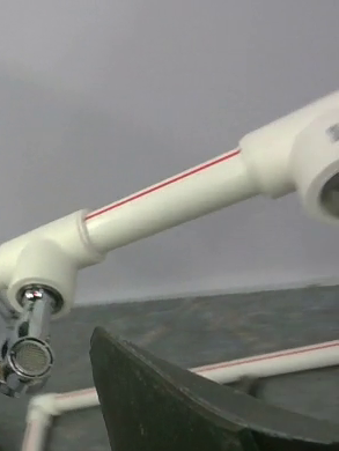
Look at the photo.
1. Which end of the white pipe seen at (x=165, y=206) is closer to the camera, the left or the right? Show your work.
Ends: right (x=250, y=168); left (x=91, y=239)
Axis, left to right (right, down, forward): [0.90, -0.39, -0.22]
Result: the right end
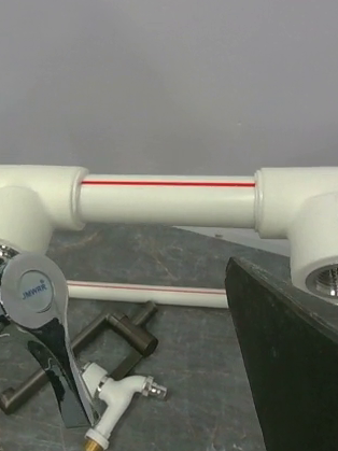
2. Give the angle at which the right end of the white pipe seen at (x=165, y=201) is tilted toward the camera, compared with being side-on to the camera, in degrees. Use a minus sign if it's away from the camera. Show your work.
Ends: right (x=255, y=204); left (x=80, y=198)
Axis, left to right (right, down, forward): [0.99, 0.05, -0.12]
Result: 8
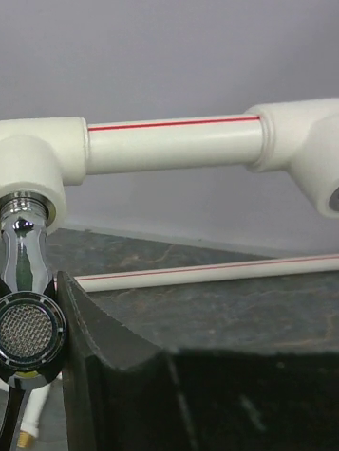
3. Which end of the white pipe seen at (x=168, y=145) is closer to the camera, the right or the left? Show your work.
Ends: right (x=262, y=137); left (x=86, y=152)
Axis, left to right (right, down, forward): [0.93, -0.09, 0.36]
Result: the left end
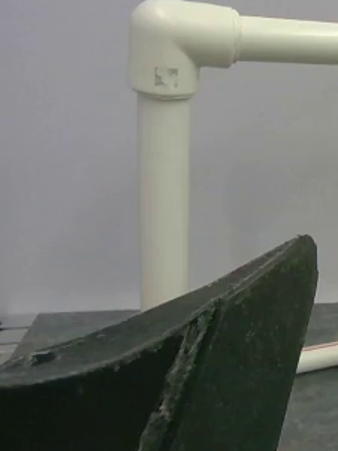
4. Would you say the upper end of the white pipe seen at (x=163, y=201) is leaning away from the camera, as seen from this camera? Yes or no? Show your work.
Ends: upper (x=164, y=96); lower (x=162, y=308)
Axis, lower to upper (right, down, forward): [-0.01, -0.91, -0.42]
Result: no
